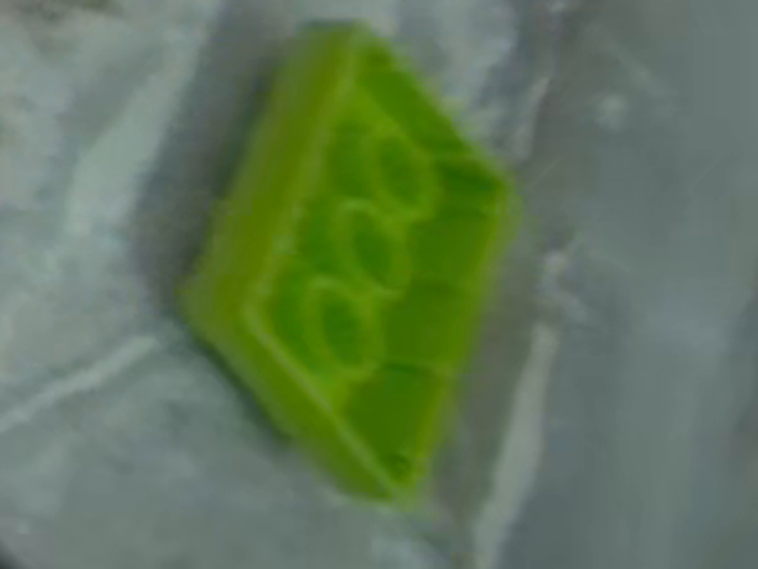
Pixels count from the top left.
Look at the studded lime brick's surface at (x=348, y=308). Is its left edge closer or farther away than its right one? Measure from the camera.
Closer

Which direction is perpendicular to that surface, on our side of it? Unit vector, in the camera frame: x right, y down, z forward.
x=0.83, y=-0.07, z=-0.55

